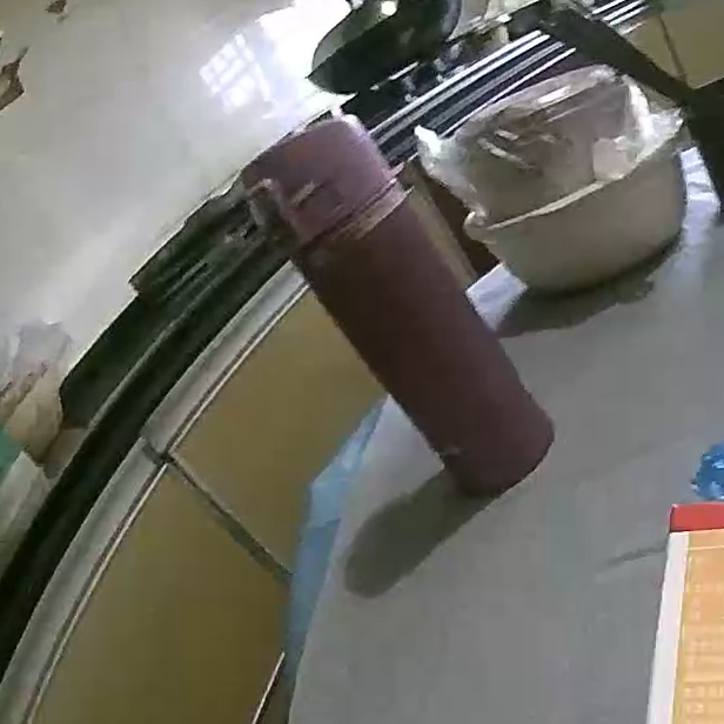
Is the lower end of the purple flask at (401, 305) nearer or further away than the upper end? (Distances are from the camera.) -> Further away
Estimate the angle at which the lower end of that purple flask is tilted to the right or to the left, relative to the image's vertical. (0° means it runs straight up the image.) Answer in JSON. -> {"direction": "right", "degrees": 35}
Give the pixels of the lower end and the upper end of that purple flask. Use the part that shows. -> (527, 476) and (286, 132)
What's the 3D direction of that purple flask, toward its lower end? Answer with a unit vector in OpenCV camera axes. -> [0.61, 0.73, 0.30]
